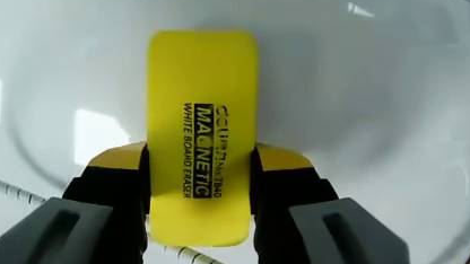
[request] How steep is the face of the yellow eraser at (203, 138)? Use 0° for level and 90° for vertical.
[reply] 5 degrees.
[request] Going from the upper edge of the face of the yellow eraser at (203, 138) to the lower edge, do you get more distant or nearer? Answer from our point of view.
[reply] More distant.
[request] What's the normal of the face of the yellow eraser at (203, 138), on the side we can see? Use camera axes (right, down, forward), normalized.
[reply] x=0.16, y=0.20, z=-0.97
